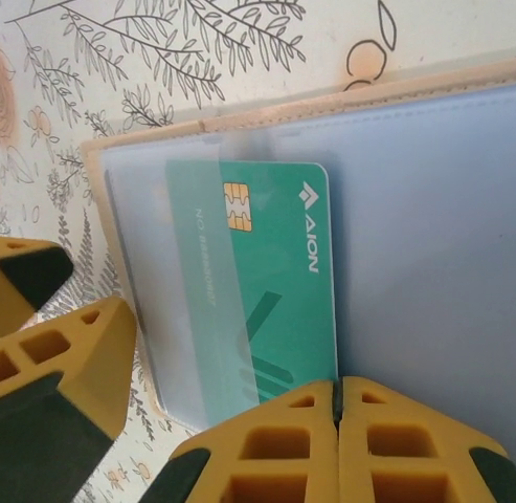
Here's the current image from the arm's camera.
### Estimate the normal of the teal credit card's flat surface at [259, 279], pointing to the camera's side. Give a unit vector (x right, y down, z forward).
[-0.75, 0.24, -0.62]

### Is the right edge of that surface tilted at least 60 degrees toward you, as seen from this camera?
Nope.

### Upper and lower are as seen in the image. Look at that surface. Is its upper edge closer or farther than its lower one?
Closer.

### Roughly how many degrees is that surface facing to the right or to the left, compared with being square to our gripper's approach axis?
38 degrees to the left.

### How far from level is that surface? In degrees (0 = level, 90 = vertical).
4 degrees.

